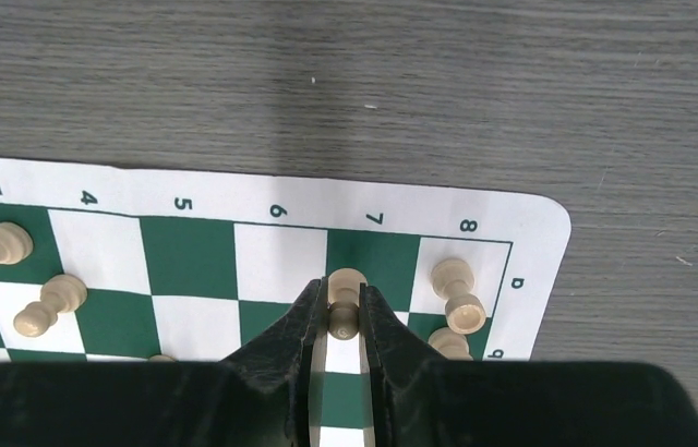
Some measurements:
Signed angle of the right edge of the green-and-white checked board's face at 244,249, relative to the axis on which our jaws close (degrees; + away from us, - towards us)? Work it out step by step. Normal (right, down, forward): x=-0.01, y=0.39, z=-0.92
Line between the fingertips: x=1.00, y=0.01, z=0.00
Result: -1
